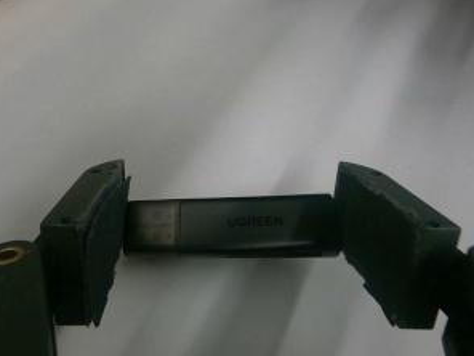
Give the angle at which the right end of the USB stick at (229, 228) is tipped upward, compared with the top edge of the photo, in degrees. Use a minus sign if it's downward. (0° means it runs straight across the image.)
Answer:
-1
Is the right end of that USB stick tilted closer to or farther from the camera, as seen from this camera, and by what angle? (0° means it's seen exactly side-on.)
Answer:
Farther by 4 degrees
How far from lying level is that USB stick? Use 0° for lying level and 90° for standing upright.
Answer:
5 degrees
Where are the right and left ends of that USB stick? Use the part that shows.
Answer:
(338, 230) and (124, 225)
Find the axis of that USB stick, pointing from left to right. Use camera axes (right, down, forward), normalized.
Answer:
x=1.00, y=0.01, z=0.08
